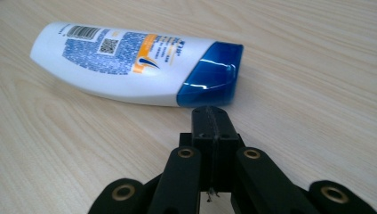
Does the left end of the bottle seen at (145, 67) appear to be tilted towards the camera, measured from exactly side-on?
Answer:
No.
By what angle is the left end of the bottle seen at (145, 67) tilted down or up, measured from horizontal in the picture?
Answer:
10° up.
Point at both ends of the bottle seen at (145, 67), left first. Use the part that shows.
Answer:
(30, 48) and (236, 83)
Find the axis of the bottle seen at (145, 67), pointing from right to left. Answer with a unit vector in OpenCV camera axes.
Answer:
(-0.97, -0.19, 0.16)
